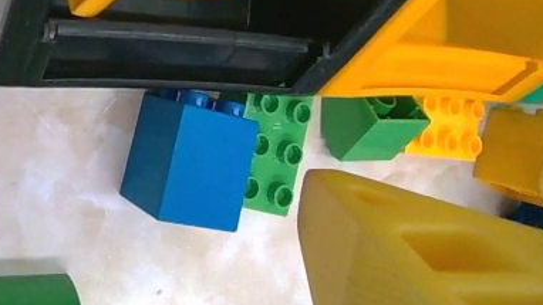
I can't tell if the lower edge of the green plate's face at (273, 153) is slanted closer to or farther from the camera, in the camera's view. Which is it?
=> Farther
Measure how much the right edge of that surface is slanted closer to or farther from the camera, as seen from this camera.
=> Farther by 39 degrees
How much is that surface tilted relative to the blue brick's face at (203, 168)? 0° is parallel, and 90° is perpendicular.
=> 1 degree
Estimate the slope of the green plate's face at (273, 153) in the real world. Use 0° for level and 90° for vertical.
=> 1 degree
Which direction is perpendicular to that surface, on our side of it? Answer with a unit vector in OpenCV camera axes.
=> x=0.62, y=0.16, z=-0.77
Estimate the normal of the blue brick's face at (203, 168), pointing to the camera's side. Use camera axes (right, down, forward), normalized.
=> x=0.60, y=0.17, z=-0.78
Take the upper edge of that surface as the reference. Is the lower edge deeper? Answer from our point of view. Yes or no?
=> Yes
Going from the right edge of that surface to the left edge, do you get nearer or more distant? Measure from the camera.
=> Nearer
